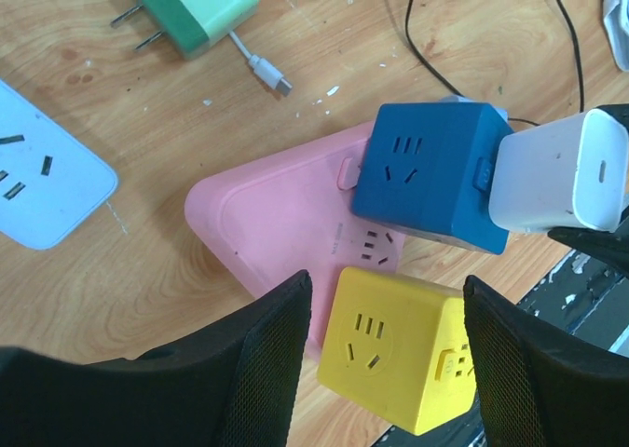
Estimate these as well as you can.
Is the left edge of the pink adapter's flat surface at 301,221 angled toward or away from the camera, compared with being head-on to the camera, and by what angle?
28 degrees toward the camera.
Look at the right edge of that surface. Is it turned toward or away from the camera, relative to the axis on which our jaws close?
Away from the camera.
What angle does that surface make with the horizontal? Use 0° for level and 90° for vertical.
12 degrees.
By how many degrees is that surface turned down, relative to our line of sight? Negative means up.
7
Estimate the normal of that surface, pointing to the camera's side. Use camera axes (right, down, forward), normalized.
[0.50, 0.12, -0.86]
